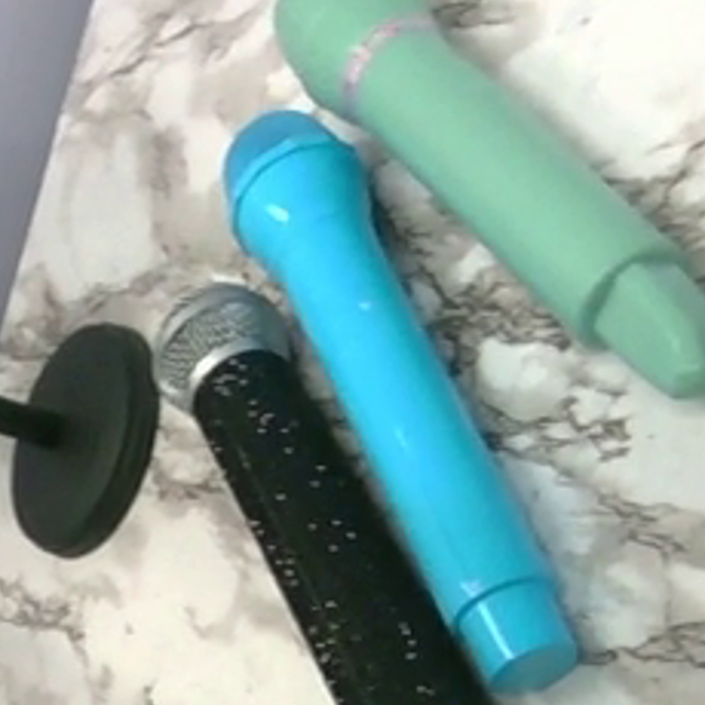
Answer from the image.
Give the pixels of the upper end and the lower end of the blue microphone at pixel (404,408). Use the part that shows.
(259,116) and (541,688)
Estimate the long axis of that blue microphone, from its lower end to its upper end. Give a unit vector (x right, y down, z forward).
[-0.35, -0.69, 0.64]
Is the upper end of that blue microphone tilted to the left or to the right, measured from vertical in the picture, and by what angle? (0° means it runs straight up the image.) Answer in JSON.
{"direction": "left", "degrees": 26}
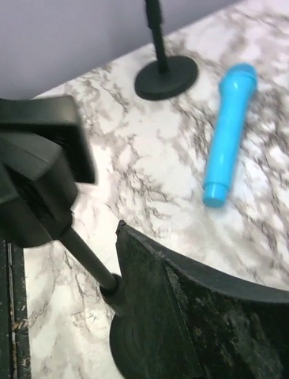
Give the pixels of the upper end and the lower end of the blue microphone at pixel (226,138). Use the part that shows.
(243,63) and (211,207)
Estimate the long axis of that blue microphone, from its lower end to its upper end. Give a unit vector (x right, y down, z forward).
[0.26, -0.84, 0.48]
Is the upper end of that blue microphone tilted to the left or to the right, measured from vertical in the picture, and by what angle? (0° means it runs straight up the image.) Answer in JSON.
{"direction": "right", "degrees": 12}
